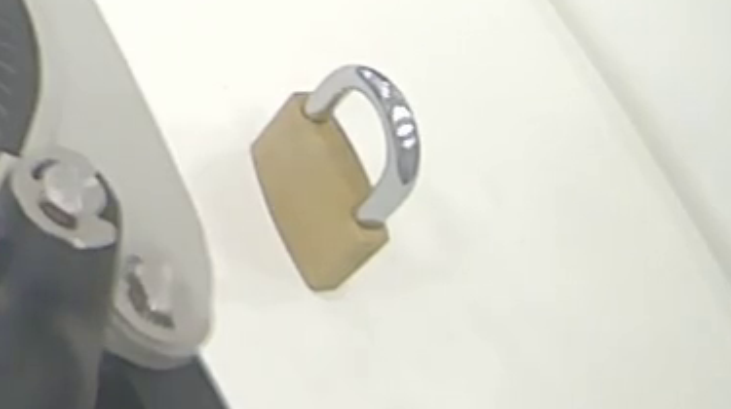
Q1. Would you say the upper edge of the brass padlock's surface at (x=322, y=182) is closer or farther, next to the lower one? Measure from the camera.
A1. Closer.

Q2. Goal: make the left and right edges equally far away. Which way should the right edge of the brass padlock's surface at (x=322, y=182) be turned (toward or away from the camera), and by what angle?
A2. Turn it away from the camera by 51 deg.

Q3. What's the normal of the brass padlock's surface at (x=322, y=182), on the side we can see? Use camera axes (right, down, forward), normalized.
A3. x=-0.75, y=0.15, z=-0.65

